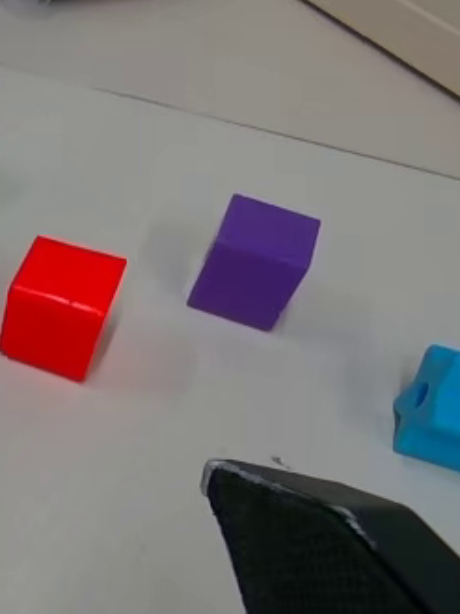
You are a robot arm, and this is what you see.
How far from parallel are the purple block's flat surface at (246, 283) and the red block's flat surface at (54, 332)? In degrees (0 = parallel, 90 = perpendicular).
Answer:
2°
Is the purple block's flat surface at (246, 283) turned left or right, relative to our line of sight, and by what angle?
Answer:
8° left
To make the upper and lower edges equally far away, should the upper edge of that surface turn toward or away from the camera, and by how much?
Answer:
turn it 34° away from the camera
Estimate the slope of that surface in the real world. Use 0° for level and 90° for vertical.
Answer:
89°
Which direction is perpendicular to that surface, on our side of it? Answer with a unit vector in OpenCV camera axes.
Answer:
[-0.14, 0.58, -0.80]
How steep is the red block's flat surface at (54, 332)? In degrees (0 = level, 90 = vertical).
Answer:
89°
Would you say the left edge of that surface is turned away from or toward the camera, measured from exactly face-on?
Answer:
away from the camera
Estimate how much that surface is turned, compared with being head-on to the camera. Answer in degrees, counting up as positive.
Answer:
-38
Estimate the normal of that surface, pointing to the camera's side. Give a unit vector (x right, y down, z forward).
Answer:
[-0.11, 0.56, -0.82]
